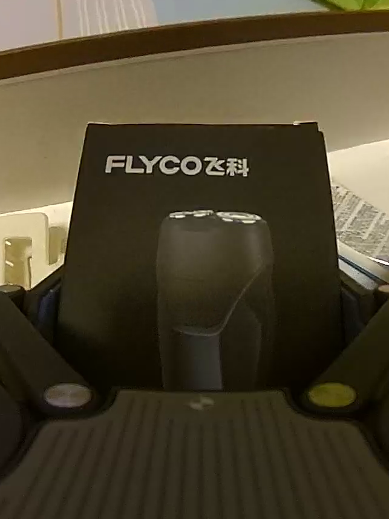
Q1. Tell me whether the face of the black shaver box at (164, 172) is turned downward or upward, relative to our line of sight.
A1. upward

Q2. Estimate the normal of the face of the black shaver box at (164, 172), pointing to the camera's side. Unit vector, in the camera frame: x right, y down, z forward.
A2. x=0.01, y=-0.27, z=-0.96

